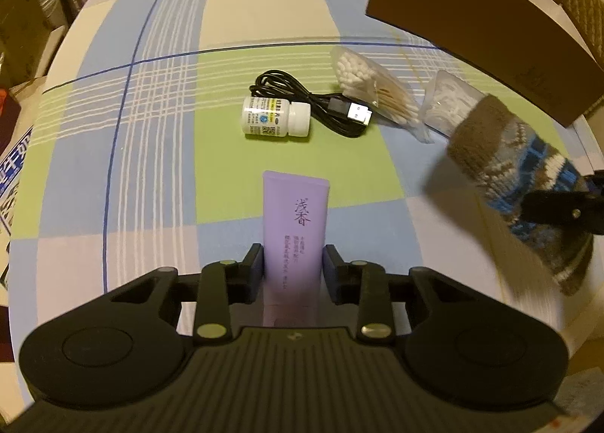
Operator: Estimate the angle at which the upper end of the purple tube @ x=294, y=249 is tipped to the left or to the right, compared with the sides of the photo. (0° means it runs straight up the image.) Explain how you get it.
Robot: Ends: upper x=296, y=171; lower x=292, y=327
Result: 2° to the right.
